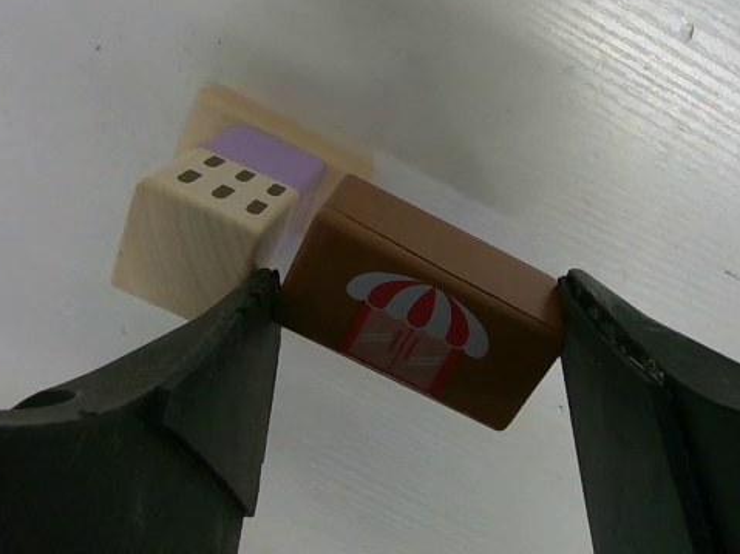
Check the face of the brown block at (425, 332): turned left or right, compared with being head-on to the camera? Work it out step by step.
Normal (right, down, forward): x=-0.20, y=0.43, z=-0.88
Result: Left
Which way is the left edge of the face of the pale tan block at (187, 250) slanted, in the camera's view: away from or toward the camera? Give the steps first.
Normal (right, down, forward): x=-0.19, y=0.45, z=-0.87
Result: Away from the camera
